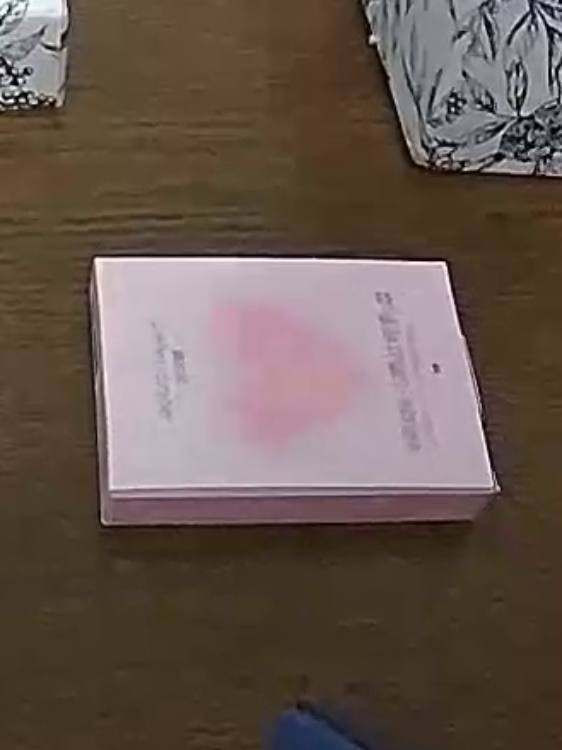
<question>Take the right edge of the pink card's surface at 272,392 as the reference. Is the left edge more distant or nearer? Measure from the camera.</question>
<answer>nearer</answer>
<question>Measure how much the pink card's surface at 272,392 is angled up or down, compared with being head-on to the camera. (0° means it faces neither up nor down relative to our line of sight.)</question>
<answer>29 degrees up</answer>
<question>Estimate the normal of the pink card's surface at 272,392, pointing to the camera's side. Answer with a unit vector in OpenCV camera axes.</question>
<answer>(0.13, -0.50, -0.86)</answer>
